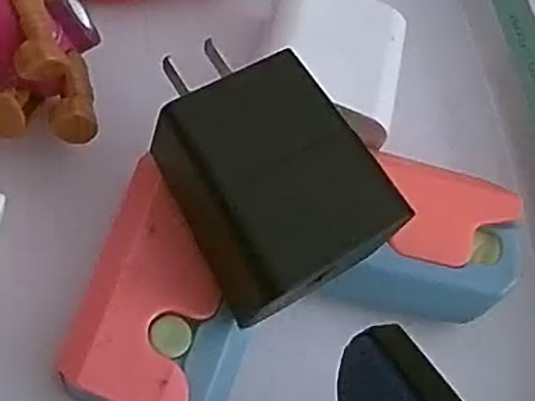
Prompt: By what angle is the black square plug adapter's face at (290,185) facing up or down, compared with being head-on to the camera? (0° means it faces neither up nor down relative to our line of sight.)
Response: Up by 27 deg

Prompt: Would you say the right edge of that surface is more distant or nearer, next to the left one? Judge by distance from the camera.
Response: More distant

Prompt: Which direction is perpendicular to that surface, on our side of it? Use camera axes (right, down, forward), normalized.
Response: x=0.22, y=-0.42, z=-0.88

